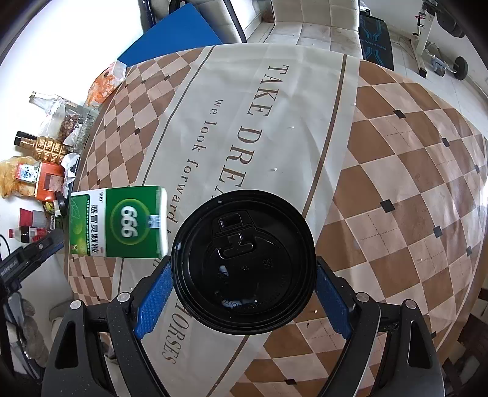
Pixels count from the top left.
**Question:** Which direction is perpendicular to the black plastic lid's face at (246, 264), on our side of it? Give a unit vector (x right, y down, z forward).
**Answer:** x=-0.07, y=-0.32, z=-0.95

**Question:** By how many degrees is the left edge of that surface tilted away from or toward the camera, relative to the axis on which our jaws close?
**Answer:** 4° away from the camera

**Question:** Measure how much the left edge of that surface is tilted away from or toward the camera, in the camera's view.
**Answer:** 3° away from the camera

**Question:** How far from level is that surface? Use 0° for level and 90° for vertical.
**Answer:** 17°

